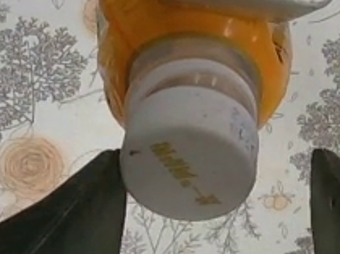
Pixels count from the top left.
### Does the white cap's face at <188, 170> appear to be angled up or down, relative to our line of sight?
down

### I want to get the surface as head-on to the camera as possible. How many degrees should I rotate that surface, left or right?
turn it right by 8°

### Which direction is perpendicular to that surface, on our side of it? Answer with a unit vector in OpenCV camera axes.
x=-0.13, y=0.64, z=-0.76

